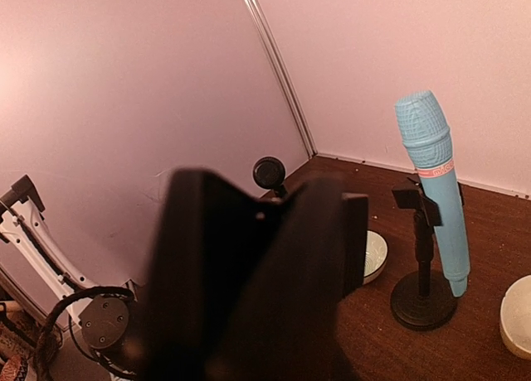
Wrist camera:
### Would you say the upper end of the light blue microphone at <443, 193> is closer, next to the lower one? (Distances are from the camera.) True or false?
True.

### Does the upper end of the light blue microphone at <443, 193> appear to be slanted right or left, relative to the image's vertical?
Left.

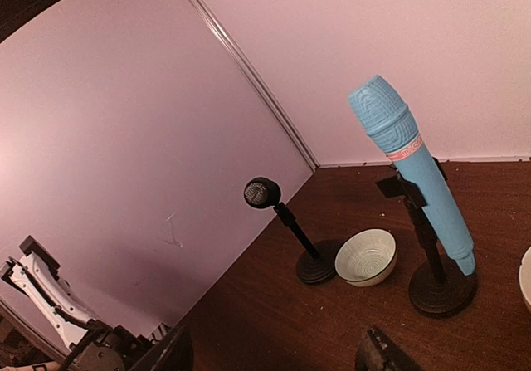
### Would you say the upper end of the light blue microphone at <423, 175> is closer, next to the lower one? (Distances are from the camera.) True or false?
True.

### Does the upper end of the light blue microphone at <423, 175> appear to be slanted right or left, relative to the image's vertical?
Left.

